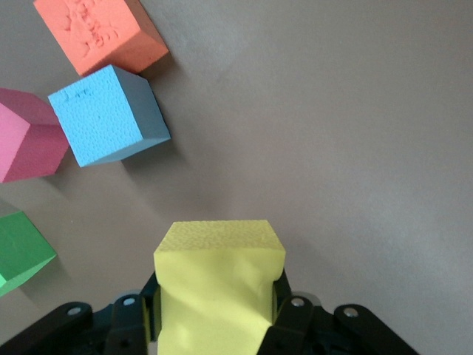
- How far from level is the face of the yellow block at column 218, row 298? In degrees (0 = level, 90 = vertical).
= 9 degrees
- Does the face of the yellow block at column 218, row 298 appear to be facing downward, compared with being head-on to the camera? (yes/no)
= Yes
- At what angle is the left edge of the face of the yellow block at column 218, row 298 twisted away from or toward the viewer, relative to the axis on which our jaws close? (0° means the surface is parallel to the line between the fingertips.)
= 2 degrees toward the viewer
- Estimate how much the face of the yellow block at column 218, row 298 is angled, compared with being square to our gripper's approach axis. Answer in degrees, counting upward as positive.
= -1
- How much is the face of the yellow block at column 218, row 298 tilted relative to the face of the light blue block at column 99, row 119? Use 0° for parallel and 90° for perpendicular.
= 9 degrees
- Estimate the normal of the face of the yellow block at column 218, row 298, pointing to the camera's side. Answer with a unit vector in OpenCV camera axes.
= [0.03, 0.09, -1.00]
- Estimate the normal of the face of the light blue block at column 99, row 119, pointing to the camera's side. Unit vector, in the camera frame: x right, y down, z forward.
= [-0.11, 0.15, -0.98]
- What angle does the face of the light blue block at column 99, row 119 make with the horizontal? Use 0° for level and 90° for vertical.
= 1 degree
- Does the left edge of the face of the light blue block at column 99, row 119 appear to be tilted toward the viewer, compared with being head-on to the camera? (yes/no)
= No
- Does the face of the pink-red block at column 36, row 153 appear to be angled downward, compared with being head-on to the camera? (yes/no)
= Yes
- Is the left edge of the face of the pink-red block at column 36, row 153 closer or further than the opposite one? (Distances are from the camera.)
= Closer
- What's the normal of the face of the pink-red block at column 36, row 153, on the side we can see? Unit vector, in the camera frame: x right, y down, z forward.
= [0.82, 0.57, -0.03]
